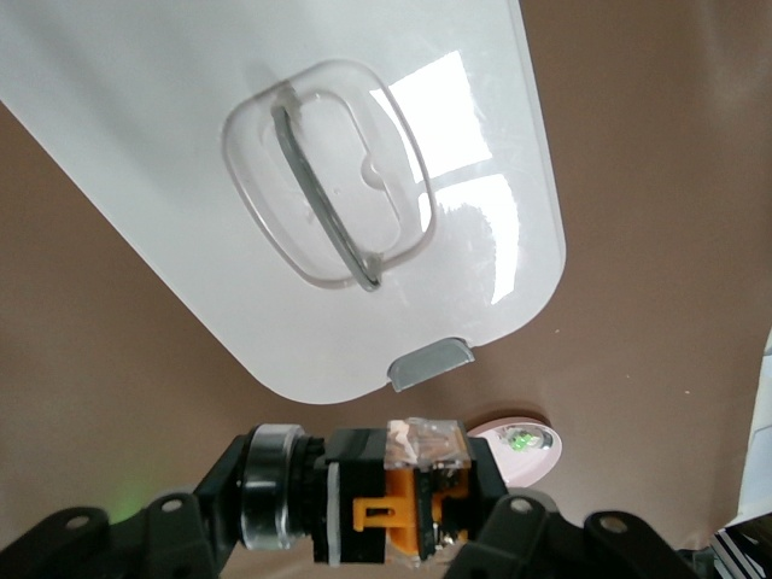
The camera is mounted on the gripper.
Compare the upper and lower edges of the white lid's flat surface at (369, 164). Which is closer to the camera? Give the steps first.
Normal (right, down, forward): x=0.15, y=0.57, z=-0.81
Result: Upper.

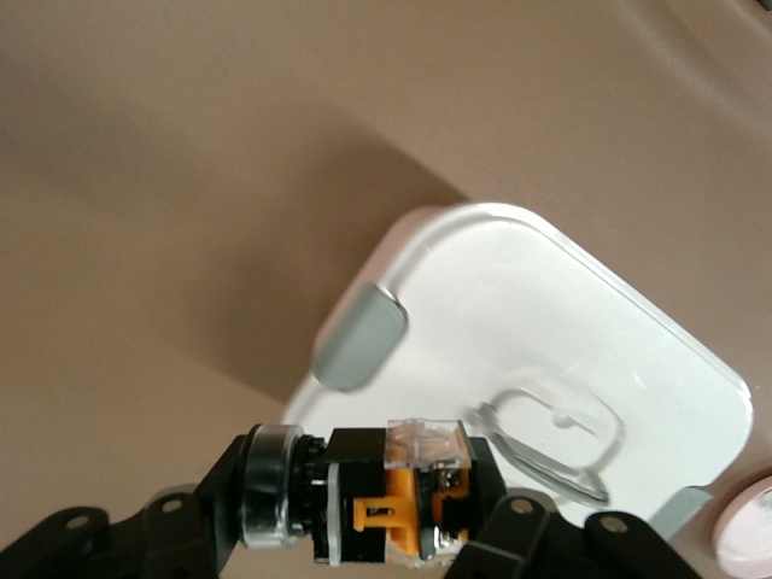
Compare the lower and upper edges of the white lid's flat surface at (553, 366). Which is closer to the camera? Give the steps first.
Normal (right, down, forward): x=0.16, y=0.36, z=-0.92
Result: Upper.

